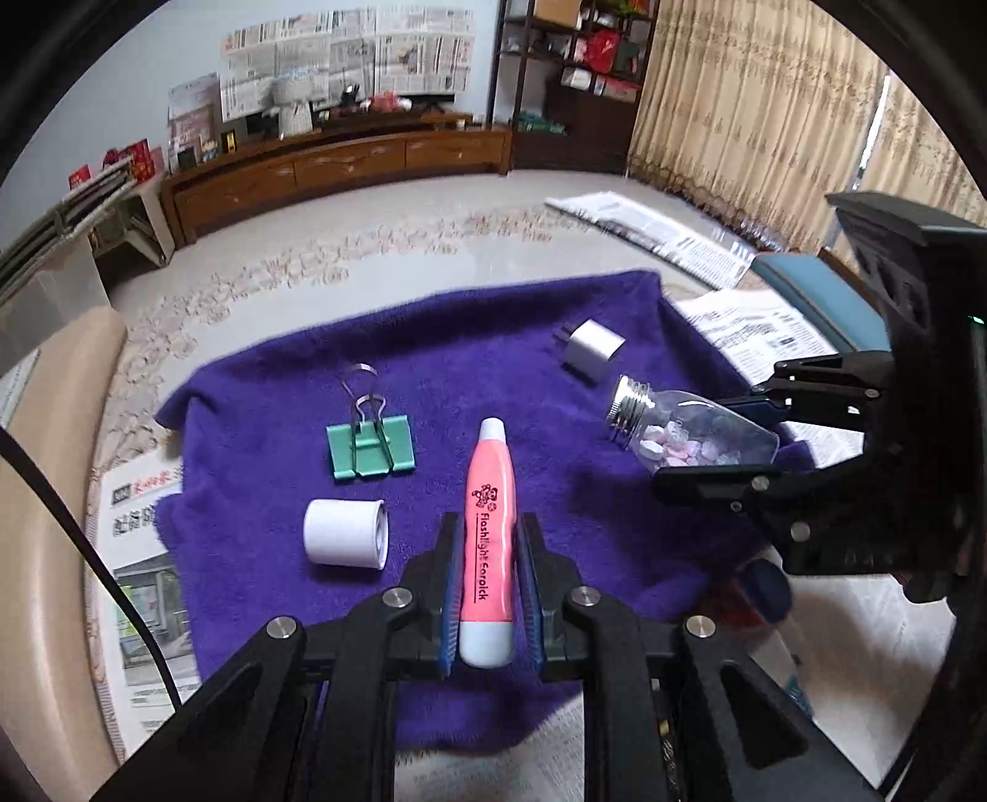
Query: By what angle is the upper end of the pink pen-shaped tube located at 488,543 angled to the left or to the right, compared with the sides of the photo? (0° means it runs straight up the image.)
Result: 1° right
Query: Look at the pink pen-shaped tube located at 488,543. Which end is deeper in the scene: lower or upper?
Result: Upper
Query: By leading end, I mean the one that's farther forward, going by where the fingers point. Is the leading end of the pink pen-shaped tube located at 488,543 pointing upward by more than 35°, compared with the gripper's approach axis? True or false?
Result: True
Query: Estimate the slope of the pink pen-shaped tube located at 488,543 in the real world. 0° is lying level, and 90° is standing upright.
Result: 8°
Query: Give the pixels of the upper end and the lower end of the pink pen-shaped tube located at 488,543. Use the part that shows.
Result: 491,418 and 485,667
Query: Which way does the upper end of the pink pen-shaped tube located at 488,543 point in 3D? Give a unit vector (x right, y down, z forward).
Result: [0.02, -0.83, 0.56]
